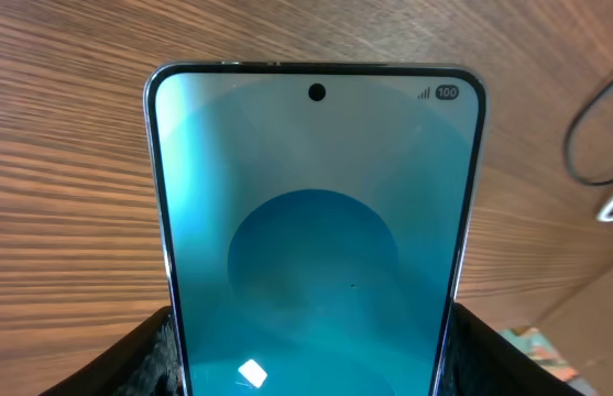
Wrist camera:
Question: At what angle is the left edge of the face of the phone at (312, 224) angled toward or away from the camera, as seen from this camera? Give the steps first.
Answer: Normal (right, down, forward): [0.02, 0.32, -0.95]
Result: 2 degrees toward

